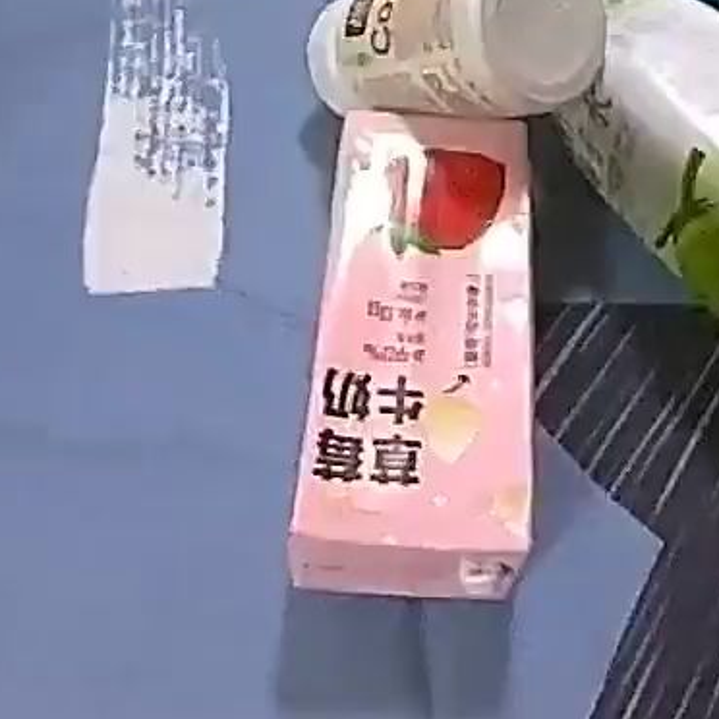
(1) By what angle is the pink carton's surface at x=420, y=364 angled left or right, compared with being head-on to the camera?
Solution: 7 degrees right
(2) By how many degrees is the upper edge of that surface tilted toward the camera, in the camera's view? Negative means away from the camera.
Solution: -28
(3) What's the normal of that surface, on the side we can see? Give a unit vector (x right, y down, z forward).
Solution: (0.07, -0.47, -0.88)
